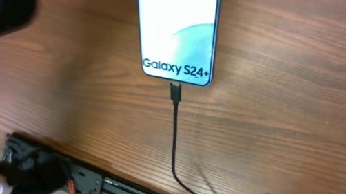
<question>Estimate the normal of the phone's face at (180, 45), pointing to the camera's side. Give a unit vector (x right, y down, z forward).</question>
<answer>[-0.40, 0.37, -0.84]</answer>
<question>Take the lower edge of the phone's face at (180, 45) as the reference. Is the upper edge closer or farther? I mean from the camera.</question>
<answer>Closer.</answer>
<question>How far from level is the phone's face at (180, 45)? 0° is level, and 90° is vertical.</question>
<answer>20°.</answer>
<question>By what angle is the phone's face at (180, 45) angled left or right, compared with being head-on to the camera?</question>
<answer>Left by 22°.</answer>
